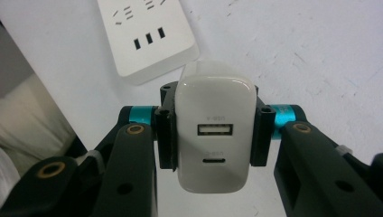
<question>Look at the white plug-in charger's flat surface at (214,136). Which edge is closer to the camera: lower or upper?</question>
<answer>the upper edge</answer>
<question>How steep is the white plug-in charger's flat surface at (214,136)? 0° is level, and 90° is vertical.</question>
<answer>31°</answer>
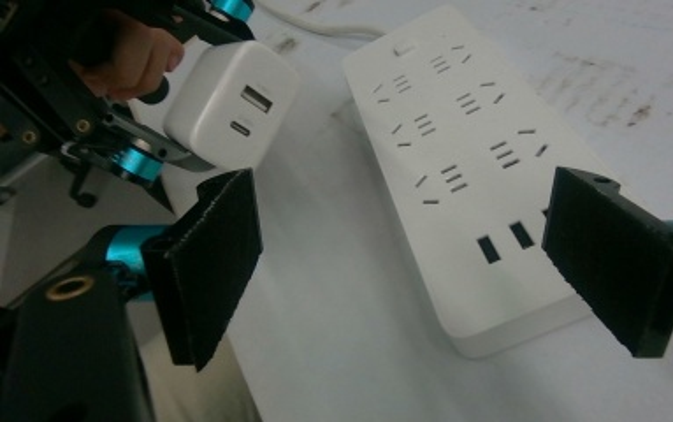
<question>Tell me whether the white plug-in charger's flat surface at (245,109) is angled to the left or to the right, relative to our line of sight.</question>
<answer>to the right</answer>
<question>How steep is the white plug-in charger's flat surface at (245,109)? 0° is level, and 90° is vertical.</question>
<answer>74°</answer>
